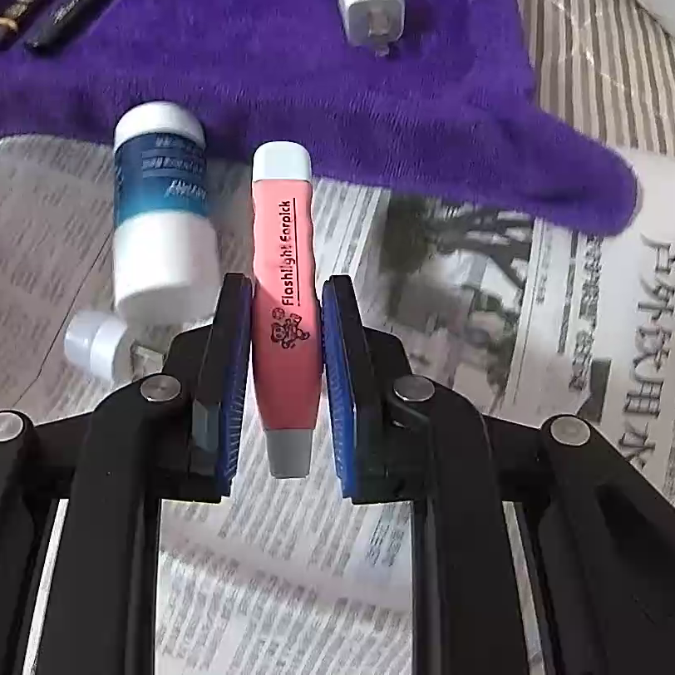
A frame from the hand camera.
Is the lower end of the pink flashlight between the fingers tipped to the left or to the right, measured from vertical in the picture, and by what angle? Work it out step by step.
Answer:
Ends: lower (291, 478); upper (281, 142)
Result: 2° right.
